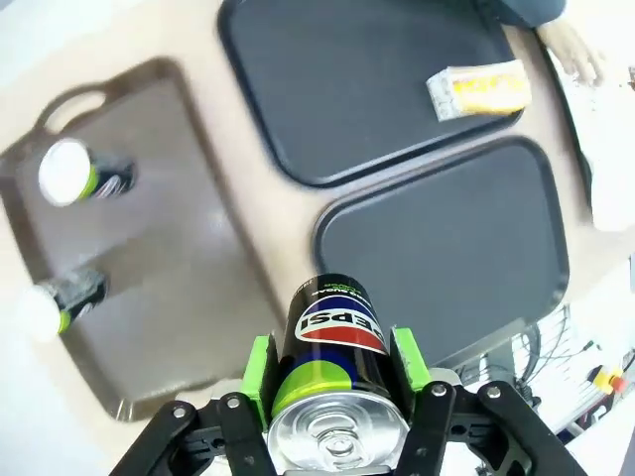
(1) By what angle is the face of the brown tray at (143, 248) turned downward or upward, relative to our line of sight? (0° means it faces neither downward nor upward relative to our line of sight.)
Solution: Downward by 12 degrees.
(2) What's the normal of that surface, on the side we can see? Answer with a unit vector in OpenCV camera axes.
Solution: [0.12, 0.17, -0.98]
